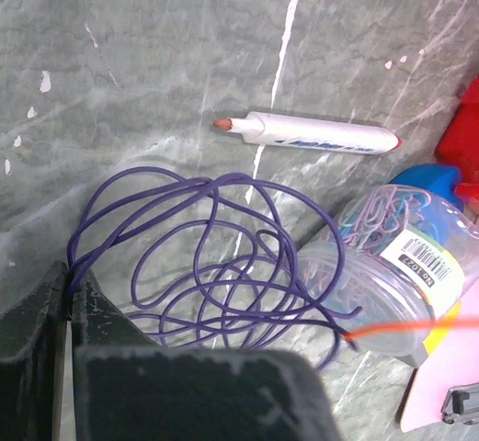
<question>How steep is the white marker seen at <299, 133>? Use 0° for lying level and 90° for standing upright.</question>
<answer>1°</answer>
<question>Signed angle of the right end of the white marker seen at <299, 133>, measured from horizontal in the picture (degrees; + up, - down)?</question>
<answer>-6</answer>
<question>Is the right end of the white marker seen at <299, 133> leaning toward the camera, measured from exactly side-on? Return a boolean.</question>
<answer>False</answer>
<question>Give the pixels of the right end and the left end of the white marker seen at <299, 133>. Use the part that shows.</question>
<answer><401, 144> and <213, 123></answer>
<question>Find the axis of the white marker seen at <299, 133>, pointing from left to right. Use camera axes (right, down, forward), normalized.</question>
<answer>(0.74, 0.00, 0.68)</answer>
